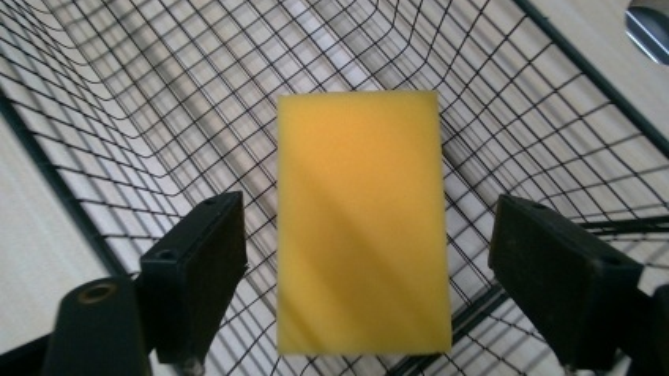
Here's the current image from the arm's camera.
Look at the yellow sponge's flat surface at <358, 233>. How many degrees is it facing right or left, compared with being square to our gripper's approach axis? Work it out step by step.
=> Normal (right, down, forward): (-0.03, -0.14, -0.99)
Fingers: (-0.01, -0.31, 0.95)
Result: 3 deg left.
